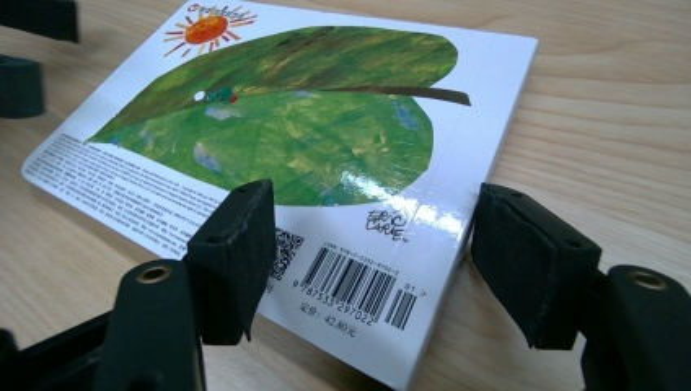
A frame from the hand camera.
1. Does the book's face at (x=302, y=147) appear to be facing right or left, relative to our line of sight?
Left.
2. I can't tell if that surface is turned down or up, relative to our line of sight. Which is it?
Up.
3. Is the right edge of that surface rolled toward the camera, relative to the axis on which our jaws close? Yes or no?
Yes.
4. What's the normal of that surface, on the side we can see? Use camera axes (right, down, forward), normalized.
x=-0.20, y=-0.48, z=-0.86
